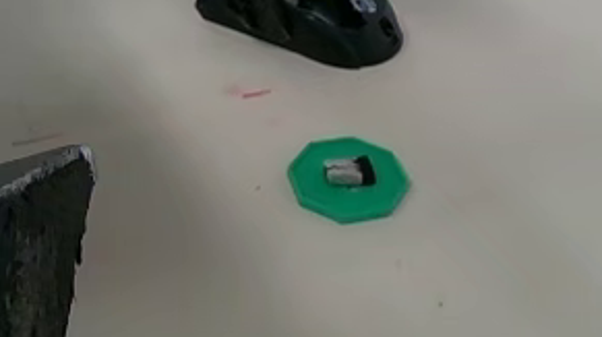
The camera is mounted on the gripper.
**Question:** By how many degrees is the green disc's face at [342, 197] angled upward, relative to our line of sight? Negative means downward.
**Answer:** 47

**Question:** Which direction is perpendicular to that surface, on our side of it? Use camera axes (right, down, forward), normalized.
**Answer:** (0.05, -0.75, -0.66)

